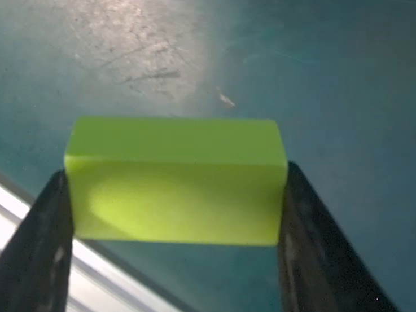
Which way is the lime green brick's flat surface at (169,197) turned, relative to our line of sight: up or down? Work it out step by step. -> Normal (right, down, forward): x=0.05, y=0.66, z=-0.75
Result: Down
